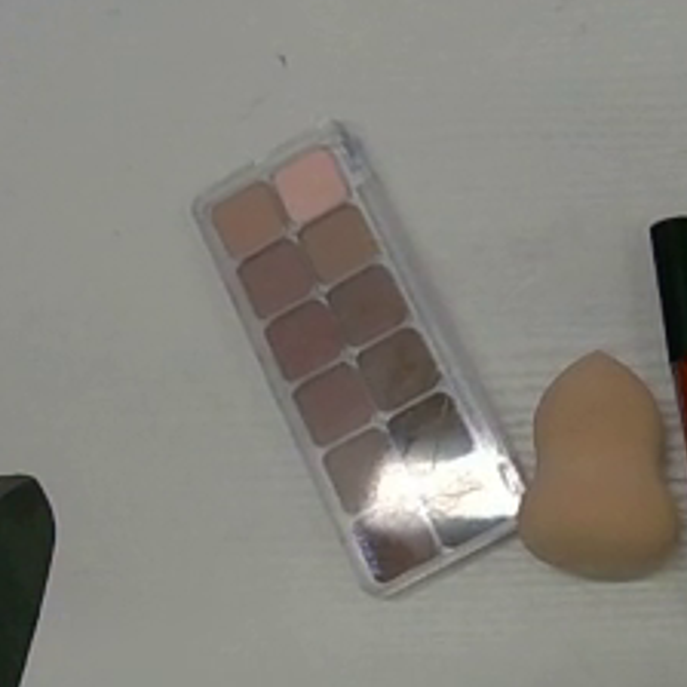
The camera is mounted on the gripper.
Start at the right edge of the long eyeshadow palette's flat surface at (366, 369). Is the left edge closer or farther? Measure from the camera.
Farther.

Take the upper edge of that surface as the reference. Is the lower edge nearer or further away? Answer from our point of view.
Nearer.

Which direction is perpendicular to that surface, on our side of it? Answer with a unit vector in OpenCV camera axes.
[-0.32, -0.22, -0.92]

